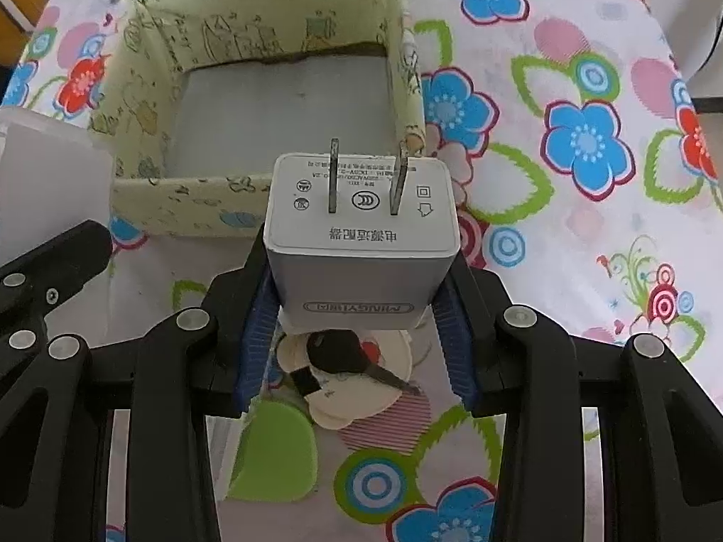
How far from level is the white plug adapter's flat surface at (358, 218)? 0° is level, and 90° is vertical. 12°.
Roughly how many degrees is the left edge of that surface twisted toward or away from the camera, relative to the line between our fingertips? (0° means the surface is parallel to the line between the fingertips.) 2° toward the camera.
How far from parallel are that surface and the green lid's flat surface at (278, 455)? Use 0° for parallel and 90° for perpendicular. 12°.
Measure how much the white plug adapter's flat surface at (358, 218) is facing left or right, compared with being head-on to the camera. 3° right.
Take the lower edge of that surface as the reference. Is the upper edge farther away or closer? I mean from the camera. Farther away.
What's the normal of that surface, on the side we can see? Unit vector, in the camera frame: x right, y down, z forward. (0.05, -0.34, -0.94)
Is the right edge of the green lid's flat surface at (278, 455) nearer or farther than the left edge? Nearer.
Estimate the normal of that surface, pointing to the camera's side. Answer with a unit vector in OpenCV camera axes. (-0.09, -0.18, -0.98)
